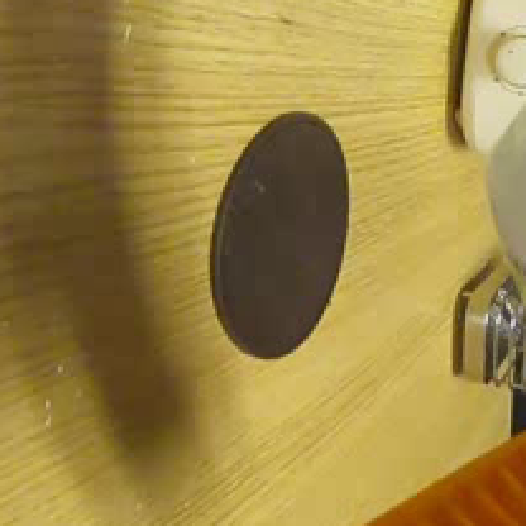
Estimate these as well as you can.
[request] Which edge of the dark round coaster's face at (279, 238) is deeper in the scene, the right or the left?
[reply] the right edge
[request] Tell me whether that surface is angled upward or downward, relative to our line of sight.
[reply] downward
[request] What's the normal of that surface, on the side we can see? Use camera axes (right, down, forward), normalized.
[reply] (0.84, 0.15, -0.53)
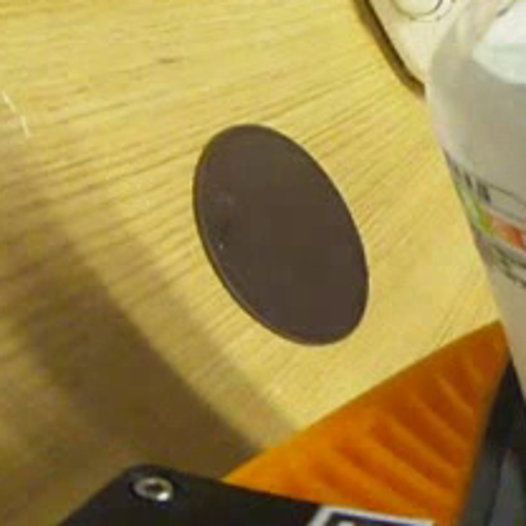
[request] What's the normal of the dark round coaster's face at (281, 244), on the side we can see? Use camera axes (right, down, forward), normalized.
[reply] (0.66, -0.31, -0.69)
